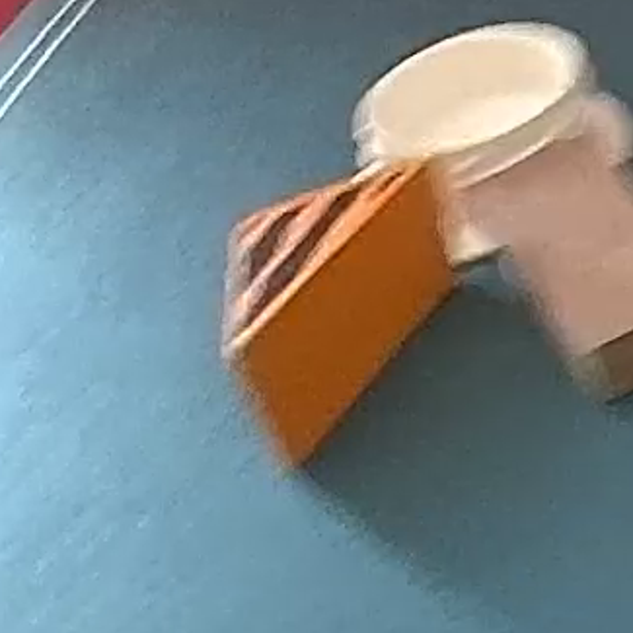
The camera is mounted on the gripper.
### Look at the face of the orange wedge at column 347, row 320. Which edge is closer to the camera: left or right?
Left.

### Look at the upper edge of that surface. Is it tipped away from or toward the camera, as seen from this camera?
Toward.

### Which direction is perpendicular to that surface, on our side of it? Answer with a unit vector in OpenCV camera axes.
x=0.67, y=0.24, z=-0.70

